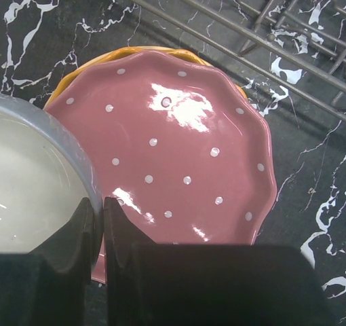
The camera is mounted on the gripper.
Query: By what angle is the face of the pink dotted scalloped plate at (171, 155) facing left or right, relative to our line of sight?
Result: Right by 3 degrees
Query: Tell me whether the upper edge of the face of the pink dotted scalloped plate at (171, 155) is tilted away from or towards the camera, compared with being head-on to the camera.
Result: Towards the camera
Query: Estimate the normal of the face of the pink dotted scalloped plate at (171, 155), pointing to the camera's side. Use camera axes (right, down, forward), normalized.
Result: [0.06, 0.17, -0.98]
